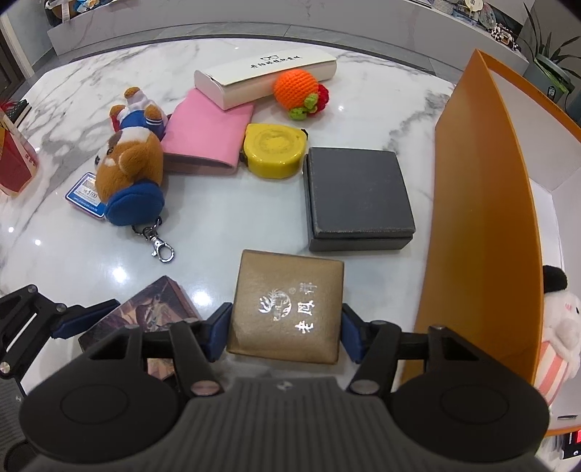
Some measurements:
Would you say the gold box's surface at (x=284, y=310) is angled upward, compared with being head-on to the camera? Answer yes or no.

Yes.

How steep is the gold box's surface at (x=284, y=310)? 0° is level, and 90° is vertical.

3 degrees.

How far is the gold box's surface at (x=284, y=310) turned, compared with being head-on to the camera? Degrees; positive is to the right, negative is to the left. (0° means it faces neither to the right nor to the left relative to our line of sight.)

-2

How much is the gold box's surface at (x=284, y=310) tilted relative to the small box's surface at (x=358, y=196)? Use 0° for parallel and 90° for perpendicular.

3 degrees.

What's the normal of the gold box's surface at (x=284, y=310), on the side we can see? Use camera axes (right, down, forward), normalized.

(-0.01, -0.41, -0.91)

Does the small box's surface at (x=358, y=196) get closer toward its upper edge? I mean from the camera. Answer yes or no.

No.

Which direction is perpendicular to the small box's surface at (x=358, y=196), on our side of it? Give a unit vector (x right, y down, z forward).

(0.04, -0.40, -0.92)

